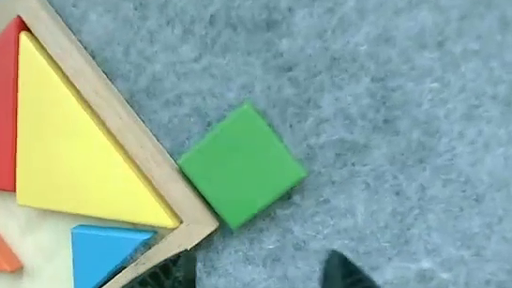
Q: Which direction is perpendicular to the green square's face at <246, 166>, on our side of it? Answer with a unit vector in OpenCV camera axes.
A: x=-0.09, y=0.05, z=-1.00
